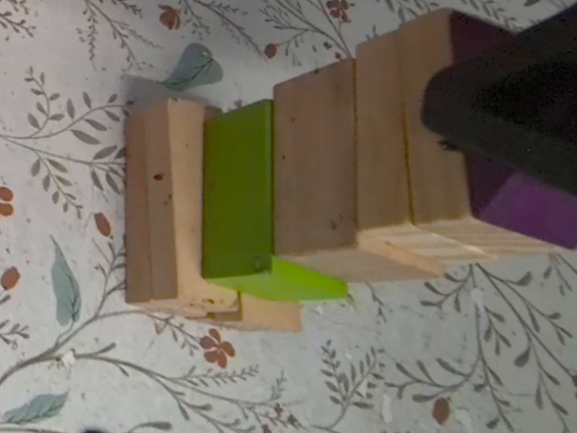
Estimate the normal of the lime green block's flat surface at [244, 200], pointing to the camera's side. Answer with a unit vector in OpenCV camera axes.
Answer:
x=-0.68, y=-0.23, z=-0.69
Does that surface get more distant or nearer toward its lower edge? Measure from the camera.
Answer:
nearer
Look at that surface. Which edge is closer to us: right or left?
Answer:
right
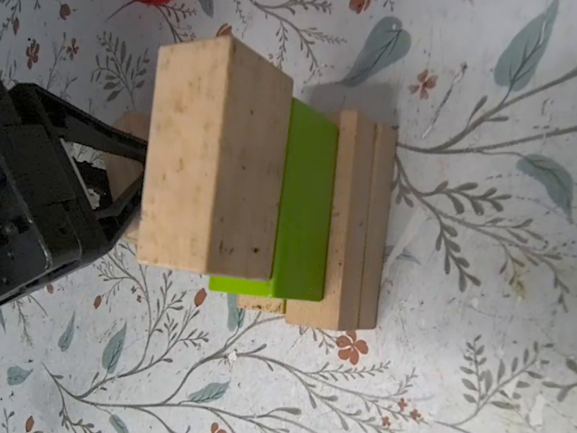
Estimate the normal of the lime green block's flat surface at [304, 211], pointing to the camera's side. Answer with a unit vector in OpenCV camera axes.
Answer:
x=0.76, y=0.03, z=-0.65
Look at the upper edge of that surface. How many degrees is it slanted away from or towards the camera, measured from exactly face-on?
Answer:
2° towards
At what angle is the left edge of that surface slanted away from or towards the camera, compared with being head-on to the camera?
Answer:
52° towards
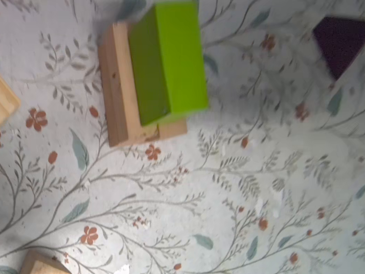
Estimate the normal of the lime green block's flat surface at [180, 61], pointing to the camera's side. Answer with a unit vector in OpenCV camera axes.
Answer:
x=0.66, y=-0.17, z=-0.73
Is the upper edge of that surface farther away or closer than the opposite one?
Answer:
farther away
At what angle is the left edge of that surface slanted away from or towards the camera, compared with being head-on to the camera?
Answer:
42° towards
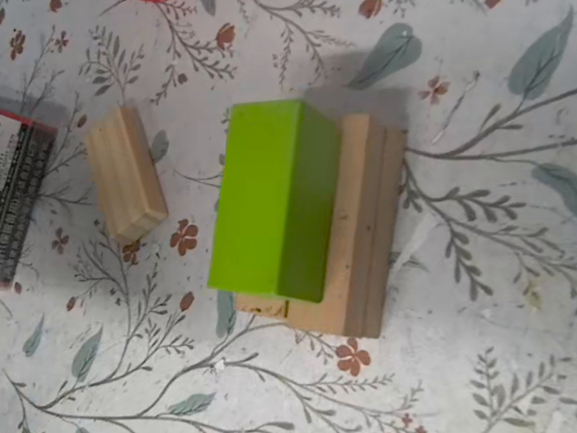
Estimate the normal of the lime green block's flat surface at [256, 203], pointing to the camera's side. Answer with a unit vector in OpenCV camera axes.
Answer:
x=-0.53, y=-0.20, z=-0.82
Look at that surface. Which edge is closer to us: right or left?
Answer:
right
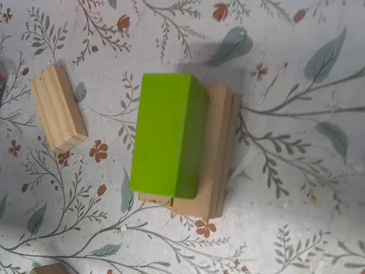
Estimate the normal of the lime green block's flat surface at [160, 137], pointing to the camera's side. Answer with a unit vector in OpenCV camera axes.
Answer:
x=-0.38, y=-0.20, z=-0.90
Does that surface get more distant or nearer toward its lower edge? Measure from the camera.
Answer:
nearer
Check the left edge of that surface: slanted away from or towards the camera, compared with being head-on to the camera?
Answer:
away
